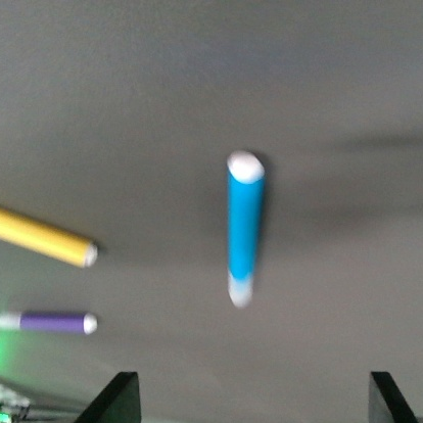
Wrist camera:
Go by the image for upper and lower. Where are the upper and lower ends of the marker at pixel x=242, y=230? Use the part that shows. x=248, y=151 and x=237, y=307
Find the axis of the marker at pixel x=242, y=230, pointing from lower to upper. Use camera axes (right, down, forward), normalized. [-0.02, -0.65, -0.76]
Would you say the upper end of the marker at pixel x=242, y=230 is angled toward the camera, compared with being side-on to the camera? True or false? True
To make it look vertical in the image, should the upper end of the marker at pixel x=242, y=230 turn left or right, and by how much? Turn it left by 4°
